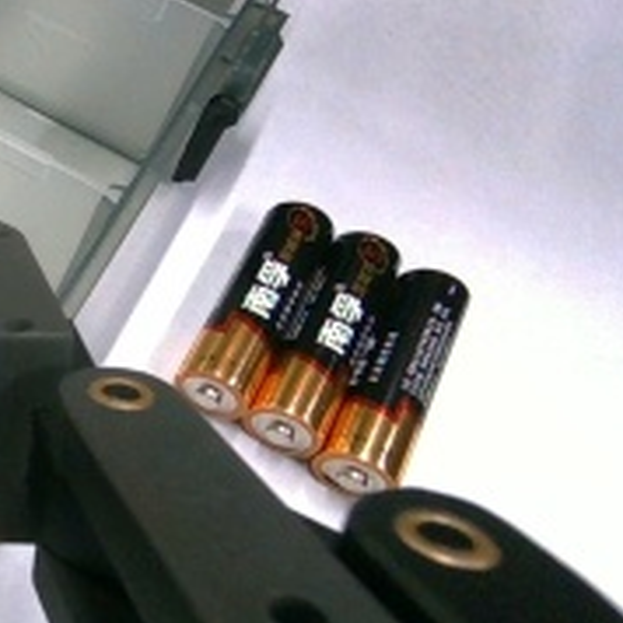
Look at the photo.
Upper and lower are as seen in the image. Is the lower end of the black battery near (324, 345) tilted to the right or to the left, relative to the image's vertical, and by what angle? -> To the left by 26 deg
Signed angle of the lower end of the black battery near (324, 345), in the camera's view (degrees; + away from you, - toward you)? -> -35
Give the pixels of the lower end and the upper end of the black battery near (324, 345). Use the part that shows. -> (273, 448) and (377, 236)
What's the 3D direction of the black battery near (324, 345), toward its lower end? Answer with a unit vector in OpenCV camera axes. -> x=-0.33, y=0.74, z=-0.59
